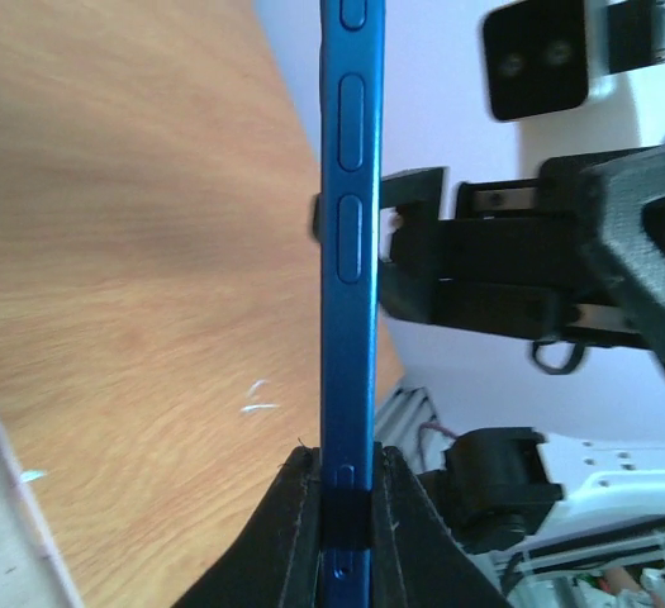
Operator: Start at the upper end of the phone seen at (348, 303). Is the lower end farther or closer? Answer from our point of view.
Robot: Farther.
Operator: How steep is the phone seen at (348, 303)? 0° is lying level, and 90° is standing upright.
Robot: 26°.
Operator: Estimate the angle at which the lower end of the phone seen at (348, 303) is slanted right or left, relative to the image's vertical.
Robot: Left by 1°.
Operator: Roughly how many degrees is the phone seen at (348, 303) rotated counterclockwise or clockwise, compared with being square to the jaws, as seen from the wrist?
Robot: Clockwise by 1°.
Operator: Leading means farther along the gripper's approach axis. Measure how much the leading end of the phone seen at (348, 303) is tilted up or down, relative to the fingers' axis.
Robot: Up by 74°.
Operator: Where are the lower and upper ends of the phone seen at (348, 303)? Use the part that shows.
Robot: (340, 607) and (356, 0)
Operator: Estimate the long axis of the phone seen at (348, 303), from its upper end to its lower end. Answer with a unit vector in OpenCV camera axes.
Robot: x=-0.02, y=0.98, z=0.18
